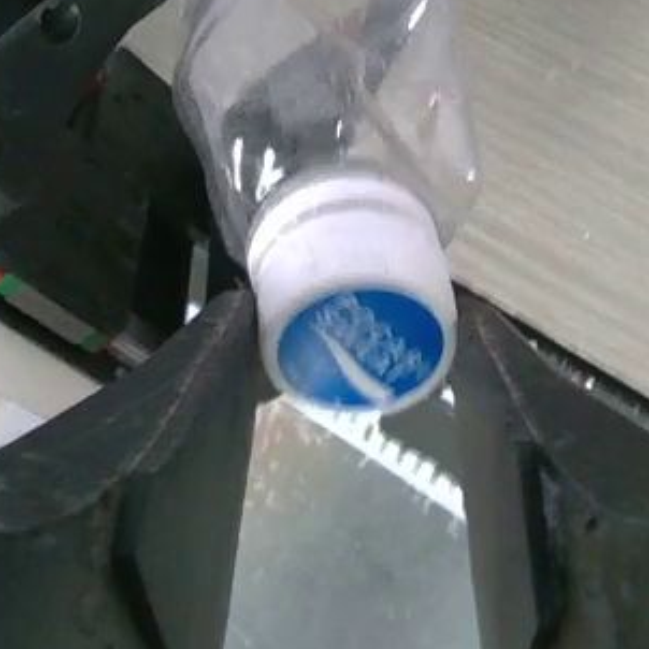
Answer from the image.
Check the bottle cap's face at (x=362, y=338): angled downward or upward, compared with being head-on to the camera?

downward

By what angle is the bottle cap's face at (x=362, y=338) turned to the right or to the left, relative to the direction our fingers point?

3 degrees to the left

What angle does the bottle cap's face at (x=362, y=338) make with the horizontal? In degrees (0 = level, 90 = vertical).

28 degrees

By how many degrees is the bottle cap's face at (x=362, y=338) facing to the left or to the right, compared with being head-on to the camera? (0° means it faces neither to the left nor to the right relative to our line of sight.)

3 degrees to the left

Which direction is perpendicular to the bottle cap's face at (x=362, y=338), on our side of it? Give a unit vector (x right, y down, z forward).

x=-0.09, y=0.46, z=-0.89

